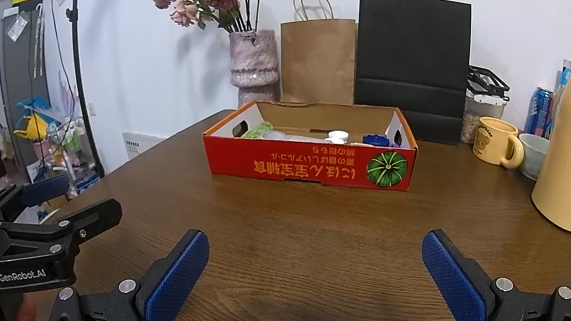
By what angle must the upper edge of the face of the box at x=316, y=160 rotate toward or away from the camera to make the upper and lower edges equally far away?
turn it away from the camera by 30 degrees
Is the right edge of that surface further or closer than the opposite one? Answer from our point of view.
closer
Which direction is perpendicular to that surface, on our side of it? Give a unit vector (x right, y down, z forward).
[-0.26, 0.49, -0.83]
